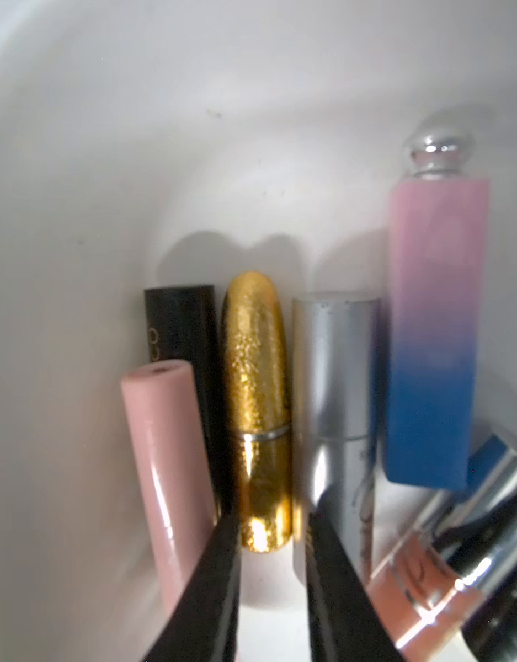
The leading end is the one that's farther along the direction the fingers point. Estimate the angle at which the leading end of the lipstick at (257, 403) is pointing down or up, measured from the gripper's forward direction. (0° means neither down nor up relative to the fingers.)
up by 69 degrees
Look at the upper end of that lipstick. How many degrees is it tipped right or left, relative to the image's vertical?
left by 4 degrees
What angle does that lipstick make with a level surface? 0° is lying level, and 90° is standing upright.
3 degrees
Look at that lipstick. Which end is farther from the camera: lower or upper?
the lower end
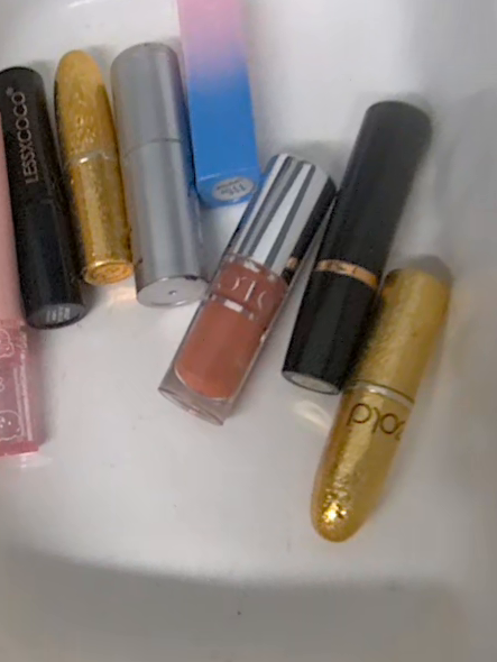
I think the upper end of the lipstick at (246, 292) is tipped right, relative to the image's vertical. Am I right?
yep
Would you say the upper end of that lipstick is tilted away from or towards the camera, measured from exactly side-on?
away from the camera
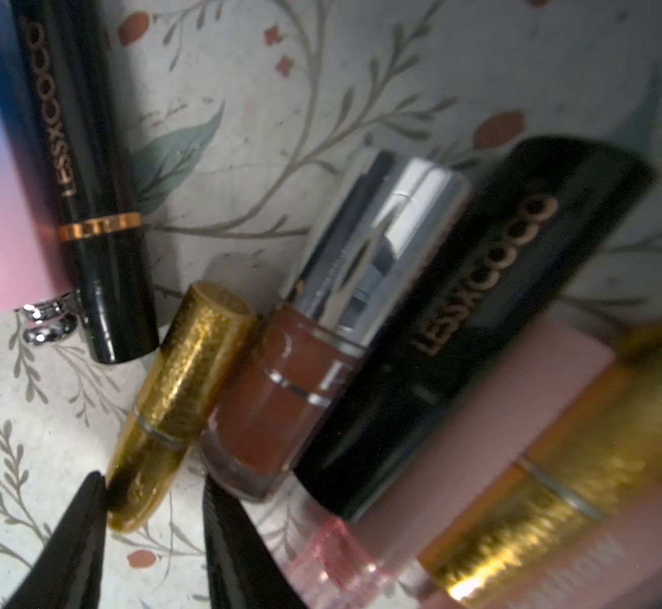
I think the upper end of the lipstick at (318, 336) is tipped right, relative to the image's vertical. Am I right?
yep
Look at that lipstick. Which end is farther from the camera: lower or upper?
the lower end
